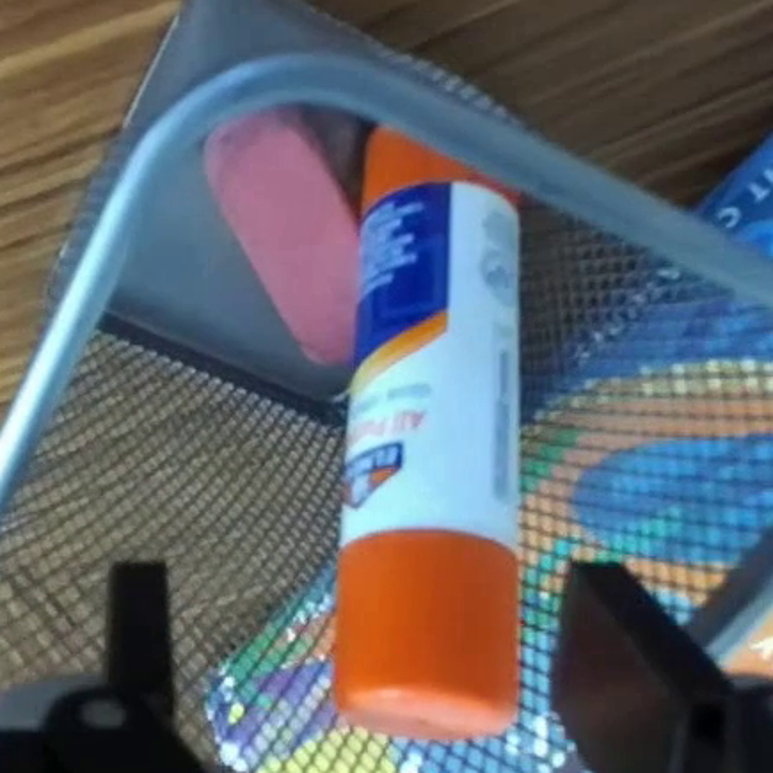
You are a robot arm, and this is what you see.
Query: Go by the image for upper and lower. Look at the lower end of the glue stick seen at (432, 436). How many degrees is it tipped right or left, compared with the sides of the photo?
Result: left by 2 degrees
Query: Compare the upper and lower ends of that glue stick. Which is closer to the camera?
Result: lower
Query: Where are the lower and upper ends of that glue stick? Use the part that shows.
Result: (422, 738) and (442, 125)
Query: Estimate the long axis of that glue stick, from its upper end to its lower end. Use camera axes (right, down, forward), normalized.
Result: (-0.03, 0.89, -0.45)
